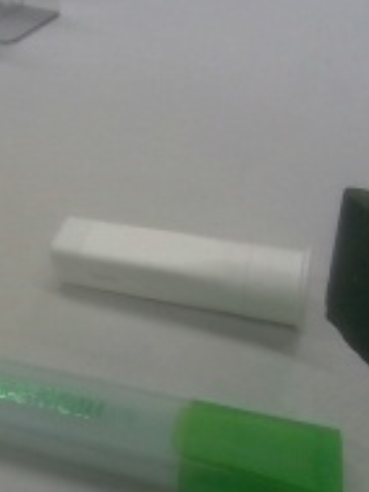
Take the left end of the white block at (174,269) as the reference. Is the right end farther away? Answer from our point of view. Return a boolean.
false
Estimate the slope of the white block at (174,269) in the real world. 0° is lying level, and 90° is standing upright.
2°
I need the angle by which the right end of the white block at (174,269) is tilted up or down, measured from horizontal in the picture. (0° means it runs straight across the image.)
11° down
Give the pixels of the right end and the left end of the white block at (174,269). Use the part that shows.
(307,294) and (51,246)
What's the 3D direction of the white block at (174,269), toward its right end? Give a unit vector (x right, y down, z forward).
(0.96, 0.16, -0.22)
